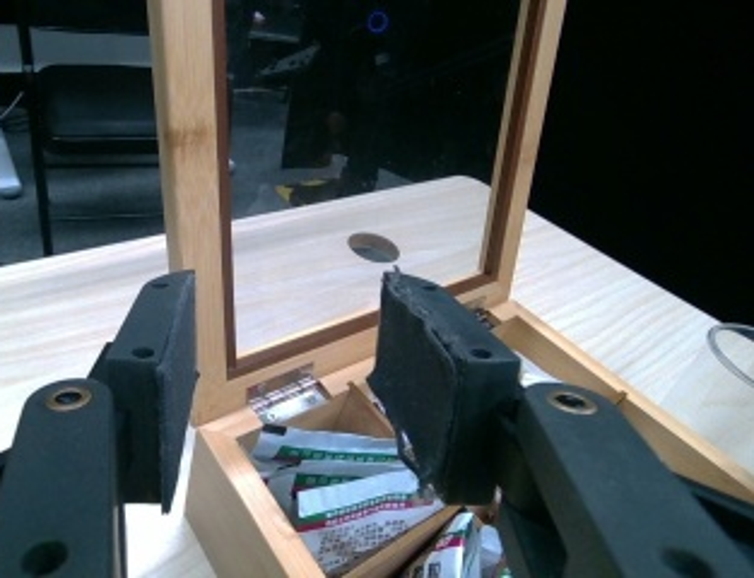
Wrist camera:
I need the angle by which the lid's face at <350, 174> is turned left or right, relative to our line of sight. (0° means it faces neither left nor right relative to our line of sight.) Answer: Right by 45 deg.
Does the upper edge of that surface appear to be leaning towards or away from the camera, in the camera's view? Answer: Towards.
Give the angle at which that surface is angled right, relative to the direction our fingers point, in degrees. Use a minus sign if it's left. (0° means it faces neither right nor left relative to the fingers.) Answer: 33
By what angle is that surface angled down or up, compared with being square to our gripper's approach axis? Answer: Down by 4 deg.
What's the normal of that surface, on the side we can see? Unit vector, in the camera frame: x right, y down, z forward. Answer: [0.72, 0.31, -0.62]
